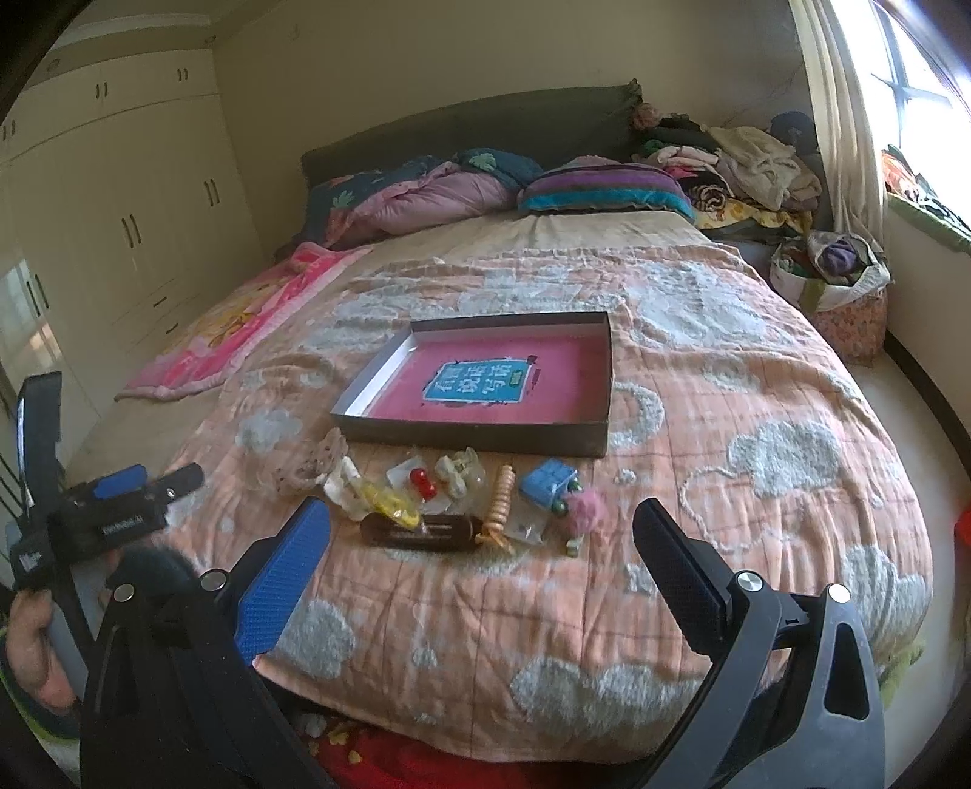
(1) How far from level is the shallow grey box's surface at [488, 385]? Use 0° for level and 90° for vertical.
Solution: 2 degrees
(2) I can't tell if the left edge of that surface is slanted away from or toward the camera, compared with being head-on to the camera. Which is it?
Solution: away
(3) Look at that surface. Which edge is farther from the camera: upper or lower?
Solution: upper
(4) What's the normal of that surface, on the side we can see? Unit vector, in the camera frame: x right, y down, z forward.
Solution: x=-0.20, y=-0.78, z=-0.59
